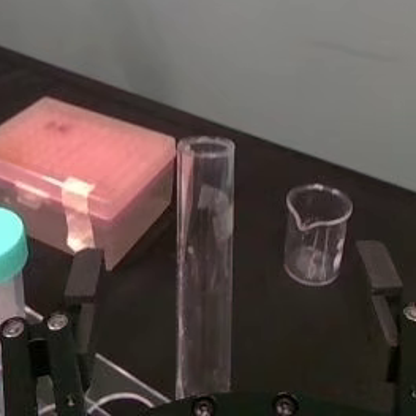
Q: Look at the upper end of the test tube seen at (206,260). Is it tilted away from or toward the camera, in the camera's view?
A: Toward
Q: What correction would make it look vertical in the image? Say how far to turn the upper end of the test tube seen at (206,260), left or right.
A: Turn it 1° left
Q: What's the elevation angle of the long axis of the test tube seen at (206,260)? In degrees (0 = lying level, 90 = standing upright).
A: 74°
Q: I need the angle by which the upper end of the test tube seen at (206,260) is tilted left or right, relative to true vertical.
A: 1° left
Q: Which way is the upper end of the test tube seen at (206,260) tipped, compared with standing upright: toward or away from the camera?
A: Away
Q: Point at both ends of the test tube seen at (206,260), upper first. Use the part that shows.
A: (208,138) and (203,398)
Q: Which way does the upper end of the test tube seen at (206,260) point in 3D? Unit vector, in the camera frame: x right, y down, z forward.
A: x=0.02, y=-0.91, z=-0.42
